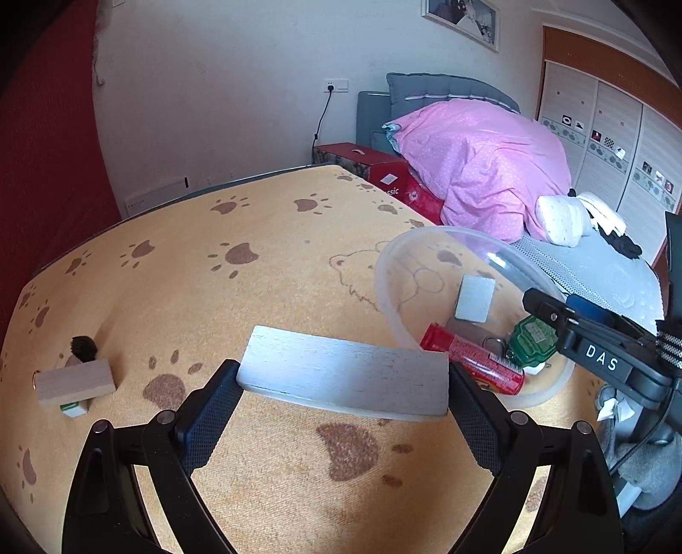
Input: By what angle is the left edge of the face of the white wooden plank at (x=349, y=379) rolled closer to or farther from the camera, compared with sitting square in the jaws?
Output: 1 degree farther from the camera
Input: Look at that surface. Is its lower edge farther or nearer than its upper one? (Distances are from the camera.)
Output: nearer
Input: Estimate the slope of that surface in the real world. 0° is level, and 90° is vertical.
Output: 8 degrees
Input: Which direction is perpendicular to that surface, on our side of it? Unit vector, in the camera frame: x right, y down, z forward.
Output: [0.00, -0.65, -0.76]
